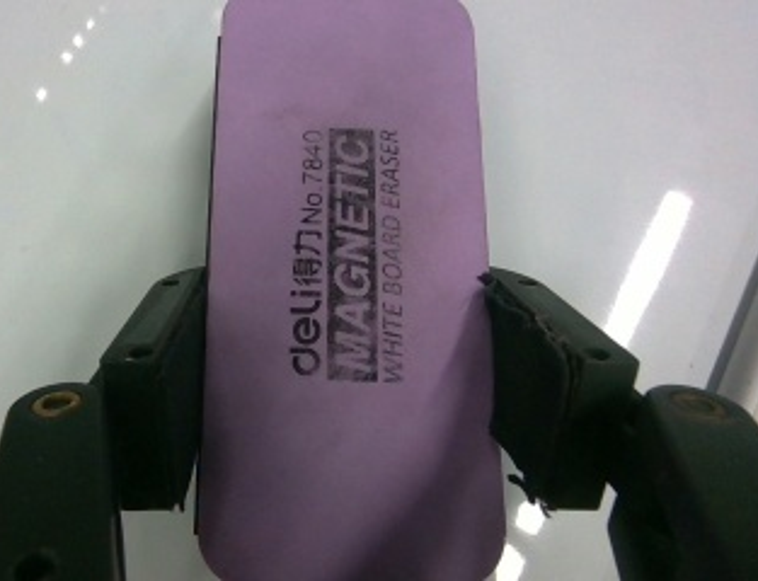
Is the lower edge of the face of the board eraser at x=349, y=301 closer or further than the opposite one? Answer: closer
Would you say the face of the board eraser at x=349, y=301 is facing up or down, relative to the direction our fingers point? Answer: up
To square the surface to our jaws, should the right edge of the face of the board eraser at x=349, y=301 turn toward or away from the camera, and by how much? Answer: turn it toward the camera by 2 deg
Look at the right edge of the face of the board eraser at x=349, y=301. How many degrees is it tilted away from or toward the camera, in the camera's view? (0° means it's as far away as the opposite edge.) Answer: away by 8 deg
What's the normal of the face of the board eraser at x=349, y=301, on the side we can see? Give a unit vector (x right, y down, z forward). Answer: (0.20, -0.20, -0.96)
